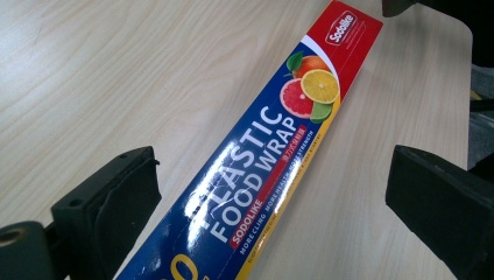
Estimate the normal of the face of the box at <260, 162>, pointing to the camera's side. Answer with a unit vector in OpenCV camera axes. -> (0.11, -0.43, -0.90)
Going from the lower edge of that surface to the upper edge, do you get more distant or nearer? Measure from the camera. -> More distant.
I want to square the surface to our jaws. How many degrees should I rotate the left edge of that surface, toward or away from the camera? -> Turn it away from the camera by 6°.
